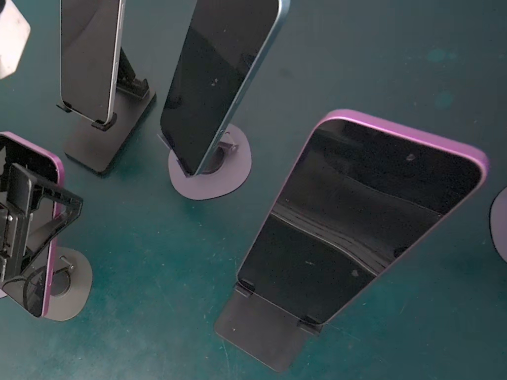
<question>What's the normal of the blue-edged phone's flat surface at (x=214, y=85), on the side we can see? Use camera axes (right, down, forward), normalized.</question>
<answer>[-0.71, 0.26, -0.65]</answer>
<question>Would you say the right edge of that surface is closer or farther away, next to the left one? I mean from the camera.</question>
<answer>closer</answer>
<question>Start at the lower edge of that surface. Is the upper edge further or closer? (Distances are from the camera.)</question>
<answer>closer</answer>
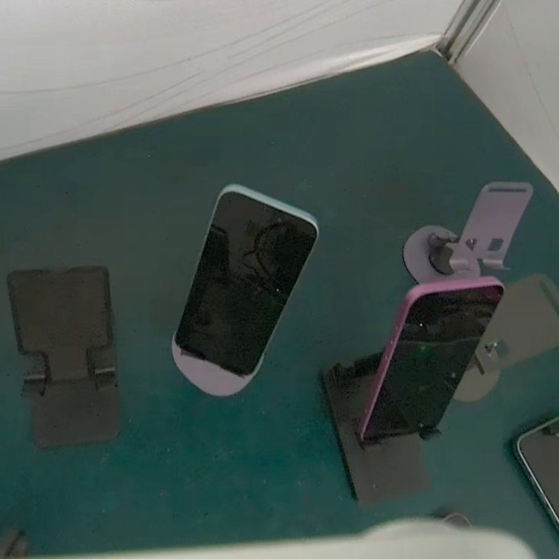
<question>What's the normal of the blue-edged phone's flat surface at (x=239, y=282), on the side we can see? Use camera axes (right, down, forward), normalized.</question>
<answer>[-0.13, 0.55, -0.83]</answer>
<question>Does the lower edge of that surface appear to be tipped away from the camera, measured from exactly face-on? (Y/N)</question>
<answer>Y</answer>
